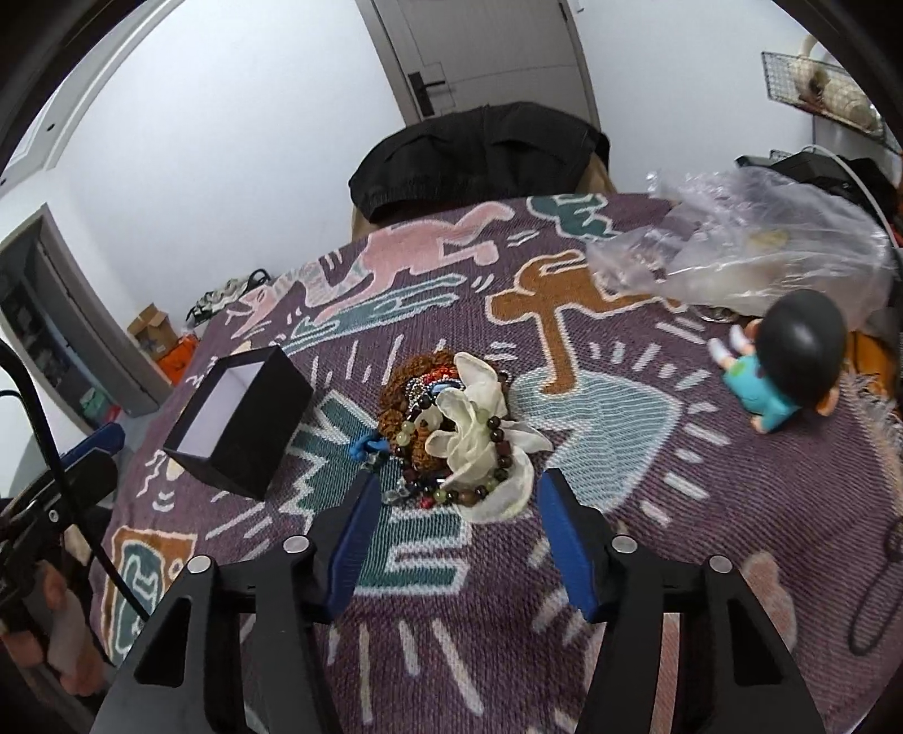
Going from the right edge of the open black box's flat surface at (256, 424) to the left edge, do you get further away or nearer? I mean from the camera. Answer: Nearer
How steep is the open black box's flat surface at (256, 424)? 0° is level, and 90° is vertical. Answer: 89 deg
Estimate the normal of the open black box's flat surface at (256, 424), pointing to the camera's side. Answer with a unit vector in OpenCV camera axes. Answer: x=0.93, y=-0.09, z=-0.34
